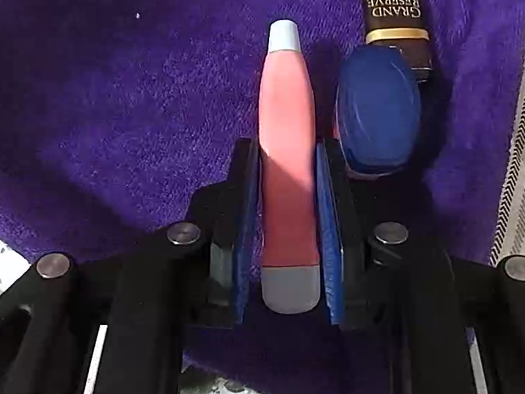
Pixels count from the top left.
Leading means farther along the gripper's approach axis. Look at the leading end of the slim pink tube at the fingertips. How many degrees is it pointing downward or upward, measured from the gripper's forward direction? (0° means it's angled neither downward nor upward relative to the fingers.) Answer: 52° upward
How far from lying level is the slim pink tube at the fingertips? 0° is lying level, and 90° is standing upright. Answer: 5°
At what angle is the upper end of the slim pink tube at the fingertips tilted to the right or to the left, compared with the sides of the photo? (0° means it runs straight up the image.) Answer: 1° to the left
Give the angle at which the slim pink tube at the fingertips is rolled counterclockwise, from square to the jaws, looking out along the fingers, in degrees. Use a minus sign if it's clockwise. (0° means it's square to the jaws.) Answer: 2
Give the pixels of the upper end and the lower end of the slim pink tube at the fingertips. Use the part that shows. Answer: [284, 20] and [291, 313]
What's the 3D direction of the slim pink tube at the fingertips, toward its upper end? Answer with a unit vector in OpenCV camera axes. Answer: (-0.01, -1.00, 0.03)
